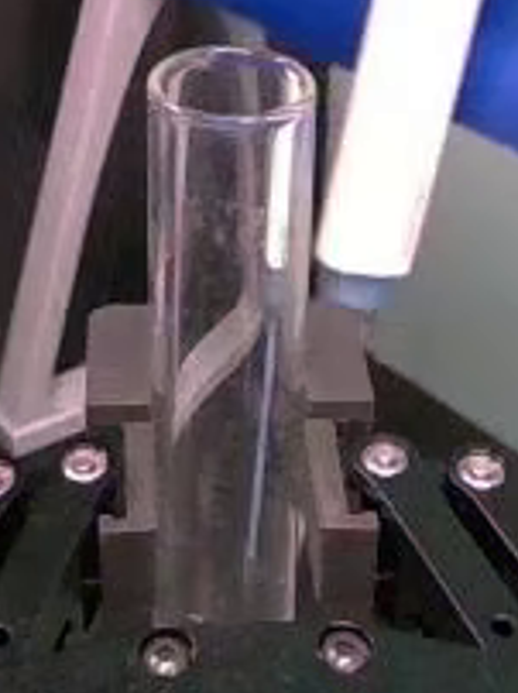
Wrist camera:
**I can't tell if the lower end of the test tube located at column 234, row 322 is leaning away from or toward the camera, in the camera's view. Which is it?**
Away

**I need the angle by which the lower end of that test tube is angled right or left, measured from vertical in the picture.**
Left by 1°

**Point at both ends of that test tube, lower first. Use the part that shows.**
column 230, row 627 and column 236, row 49

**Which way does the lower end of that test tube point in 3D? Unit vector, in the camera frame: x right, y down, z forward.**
(-0.03, 0.88, 0.48)

